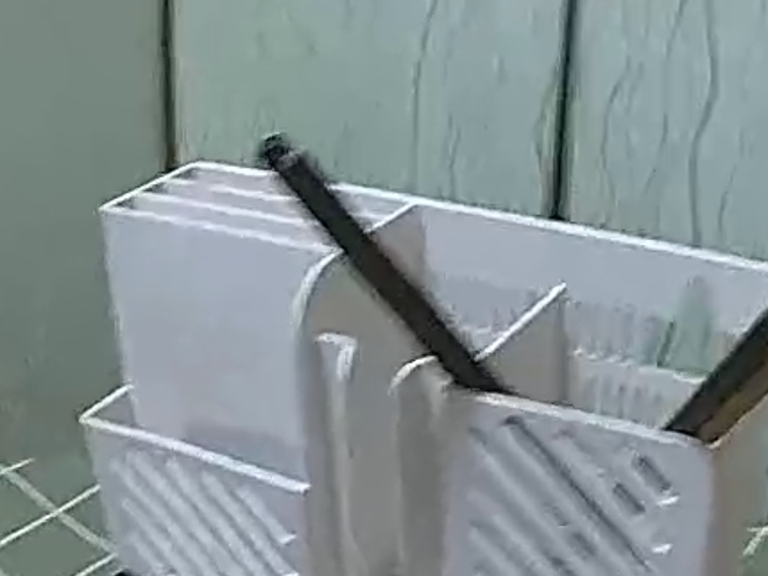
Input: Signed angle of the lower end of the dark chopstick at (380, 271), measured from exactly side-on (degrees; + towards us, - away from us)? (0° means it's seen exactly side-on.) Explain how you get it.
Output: Ends: lower (494, 404); upper (268, 137)
Axis, upper to lower (right, down, forward): (0.60, 0.69, 0.41)
Result: -24
